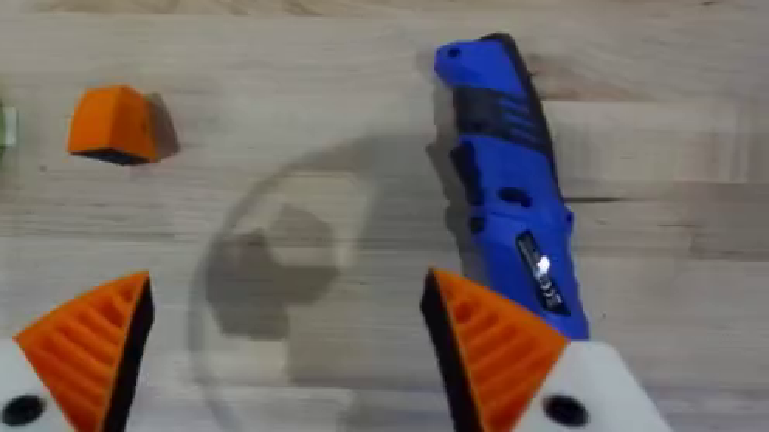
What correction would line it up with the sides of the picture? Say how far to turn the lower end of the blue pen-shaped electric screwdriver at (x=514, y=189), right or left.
Turn it 13° left
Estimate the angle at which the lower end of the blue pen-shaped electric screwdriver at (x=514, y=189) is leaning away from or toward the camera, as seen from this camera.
1° toward
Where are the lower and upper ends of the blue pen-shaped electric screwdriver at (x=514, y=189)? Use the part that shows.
(x=550, y=343) and (x=476, y=33)
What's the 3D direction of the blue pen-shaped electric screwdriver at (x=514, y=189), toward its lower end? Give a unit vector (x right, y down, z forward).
x=0.24, y=0.97, z=-0.03
